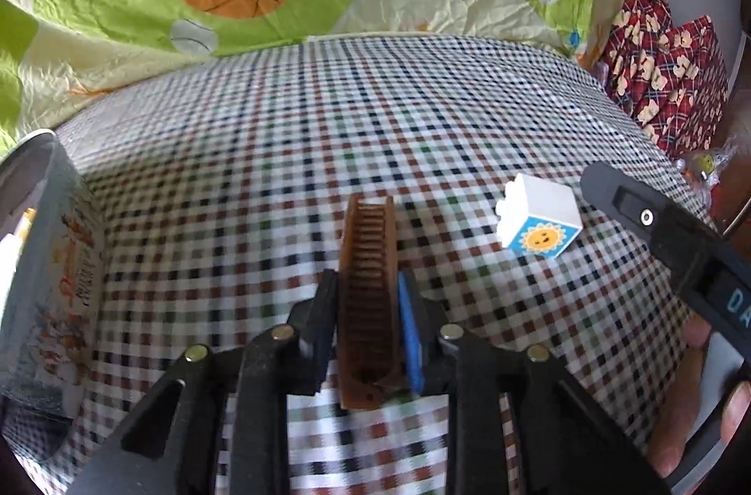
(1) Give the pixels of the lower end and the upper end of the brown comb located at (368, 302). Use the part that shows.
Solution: (365, 410) and (370, 193)
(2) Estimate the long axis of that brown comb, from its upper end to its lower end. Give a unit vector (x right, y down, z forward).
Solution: x=-0.01, y=0.85, z=-0.53
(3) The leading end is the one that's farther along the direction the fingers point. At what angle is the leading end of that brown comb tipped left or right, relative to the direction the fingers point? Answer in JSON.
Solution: {"direction": "right", "degrees": 2}
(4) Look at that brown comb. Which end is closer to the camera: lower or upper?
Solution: the lower end
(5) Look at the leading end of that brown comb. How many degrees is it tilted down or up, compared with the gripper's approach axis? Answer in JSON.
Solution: {"direction": "up", "degrees": 35}
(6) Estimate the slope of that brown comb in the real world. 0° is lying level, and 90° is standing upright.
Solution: 0°
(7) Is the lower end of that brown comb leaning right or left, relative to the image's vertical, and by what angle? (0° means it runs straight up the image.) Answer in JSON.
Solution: {"direction": "left", "degrees": 1}
